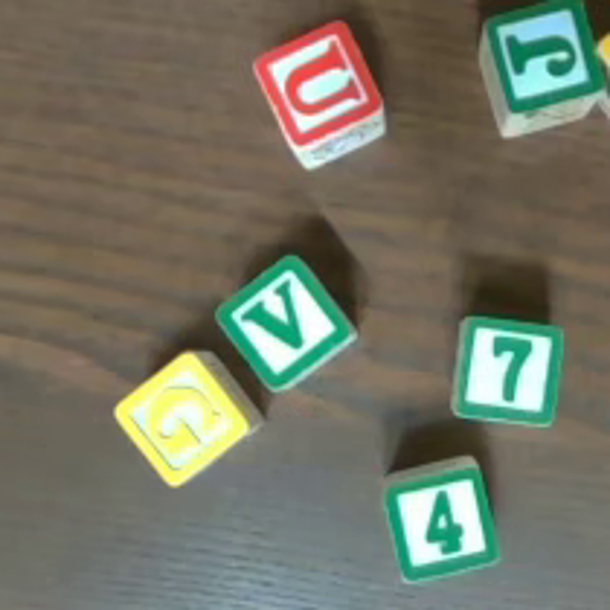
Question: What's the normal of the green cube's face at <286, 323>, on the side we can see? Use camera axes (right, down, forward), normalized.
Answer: (-0.12, -0.05, -0.99)

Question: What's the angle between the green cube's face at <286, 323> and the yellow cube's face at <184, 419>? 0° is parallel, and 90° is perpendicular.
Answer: 2 deg.

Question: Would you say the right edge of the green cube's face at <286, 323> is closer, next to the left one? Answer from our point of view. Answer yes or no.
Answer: Yes.

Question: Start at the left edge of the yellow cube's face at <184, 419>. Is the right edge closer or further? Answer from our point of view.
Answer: Closer.

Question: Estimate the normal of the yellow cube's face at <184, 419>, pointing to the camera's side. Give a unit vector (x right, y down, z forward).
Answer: (-0.10, -0.04, -0.99)

